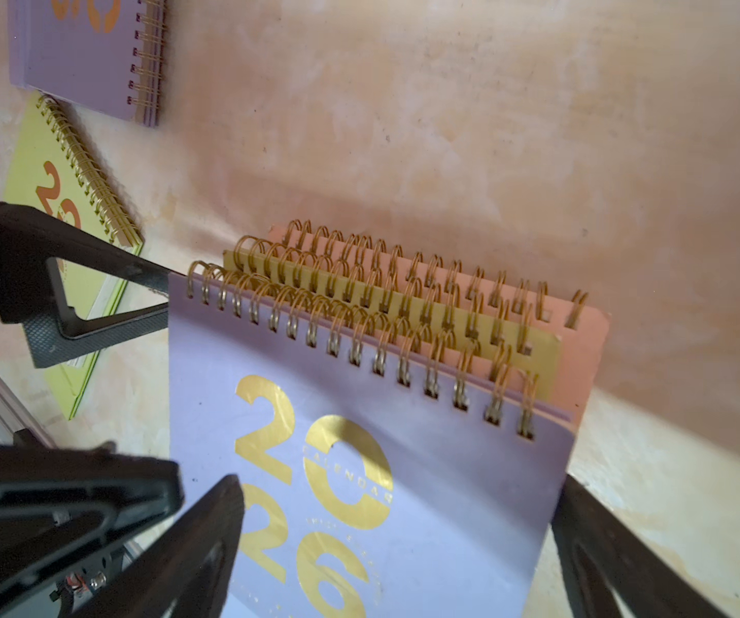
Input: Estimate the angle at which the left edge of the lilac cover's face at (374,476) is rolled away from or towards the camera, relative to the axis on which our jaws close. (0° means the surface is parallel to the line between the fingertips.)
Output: Away by 26 degrees
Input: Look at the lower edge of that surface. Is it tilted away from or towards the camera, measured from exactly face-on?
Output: Away
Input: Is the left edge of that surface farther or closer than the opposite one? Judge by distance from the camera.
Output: Farther
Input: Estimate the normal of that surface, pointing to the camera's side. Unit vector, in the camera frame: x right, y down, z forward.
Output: [-0.50, 0.19, -0.84]
